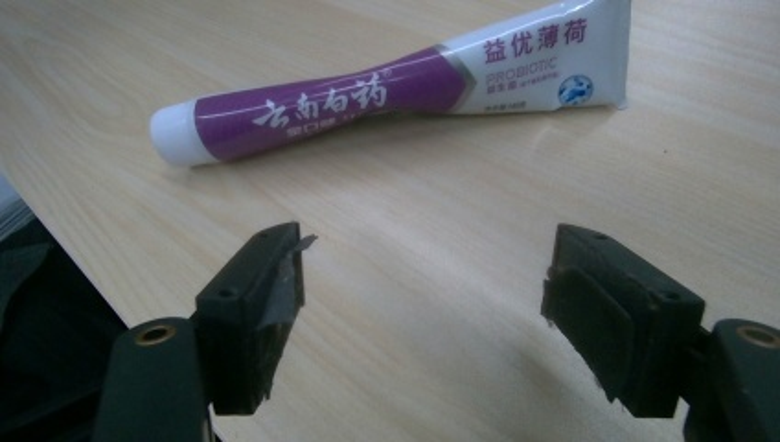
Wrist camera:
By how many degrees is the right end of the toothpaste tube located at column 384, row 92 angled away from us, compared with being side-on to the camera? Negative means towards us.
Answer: -4
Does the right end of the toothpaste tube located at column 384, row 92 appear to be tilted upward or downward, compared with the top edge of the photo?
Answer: Upward
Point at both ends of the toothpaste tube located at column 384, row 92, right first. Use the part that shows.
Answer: column 630, row 44 and column 152, row 140
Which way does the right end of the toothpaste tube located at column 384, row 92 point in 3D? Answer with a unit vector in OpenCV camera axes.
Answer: x=0.98, y=-0.17, z=-0.10
